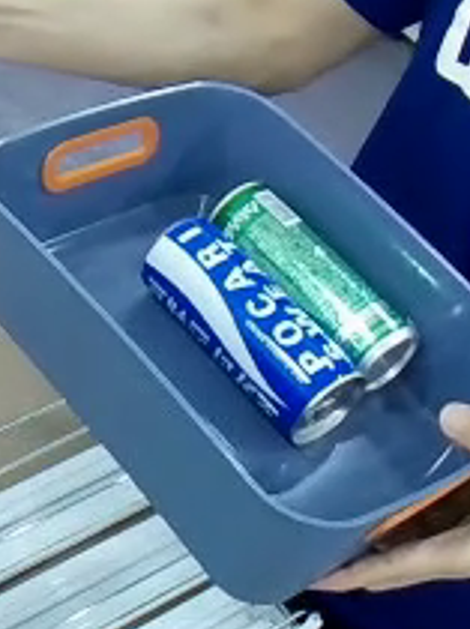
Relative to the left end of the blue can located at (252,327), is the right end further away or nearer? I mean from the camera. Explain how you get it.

Ends: right (344,416); left (156,241)
Axis, left to right (right, down, forward): [0.67, 0.63, -0.40]
Result: Nearer.

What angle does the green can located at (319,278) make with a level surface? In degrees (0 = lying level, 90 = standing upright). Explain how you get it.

Ends: right (406,366); left (229,192)
Axis, left to right (right, down, forward): [0.65, 0.67, -0.37]
Up: [0.23, -0.68, -0.69]
Result: 3 degrees.

